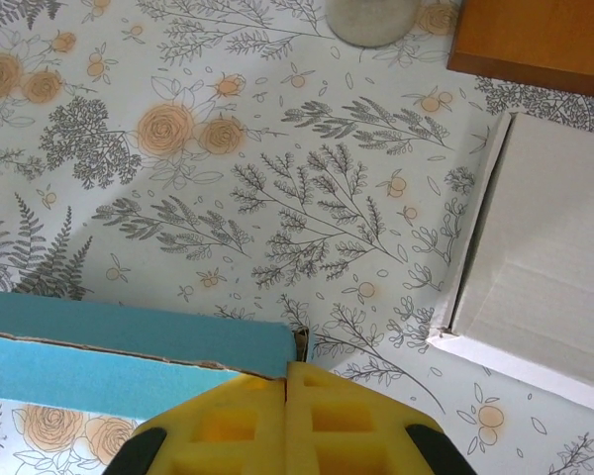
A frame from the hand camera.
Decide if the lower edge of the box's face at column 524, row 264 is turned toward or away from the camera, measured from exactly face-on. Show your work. Normal (right, down, forward): [-0.06, -0.22, -0.97]
Result: toward
